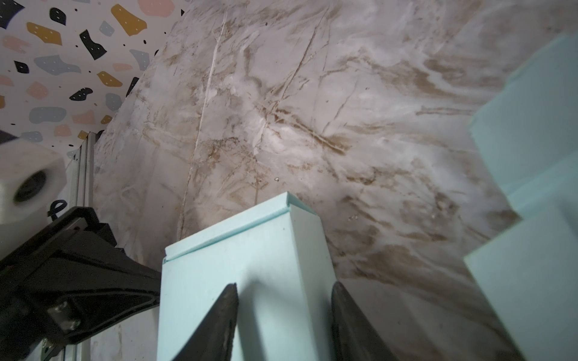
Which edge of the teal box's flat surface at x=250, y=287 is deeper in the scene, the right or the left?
The left edge
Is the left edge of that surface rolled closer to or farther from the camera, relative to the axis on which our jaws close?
Farther from the camera
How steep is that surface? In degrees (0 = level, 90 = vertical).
2 deg
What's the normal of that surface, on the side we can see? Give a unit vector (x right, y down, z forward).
x=-0.50, y=-0.31, z=-0.81
